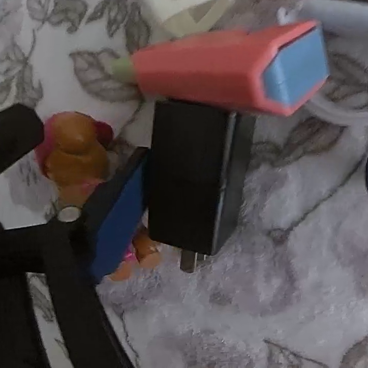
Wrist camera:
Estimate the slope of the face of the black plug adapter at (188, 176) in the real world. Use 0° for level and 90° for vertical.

11°

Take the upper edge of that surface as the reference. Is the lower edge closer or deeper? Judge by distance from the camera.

deeper

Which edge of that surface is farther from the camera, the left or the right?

left

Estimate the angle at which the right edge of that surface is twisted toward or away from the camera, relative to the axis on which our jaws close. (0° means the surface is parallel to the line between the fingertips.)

12° toward

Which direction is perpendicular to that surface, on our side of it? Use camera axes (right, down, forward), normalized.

(-0.42, 0.30, -0.86)

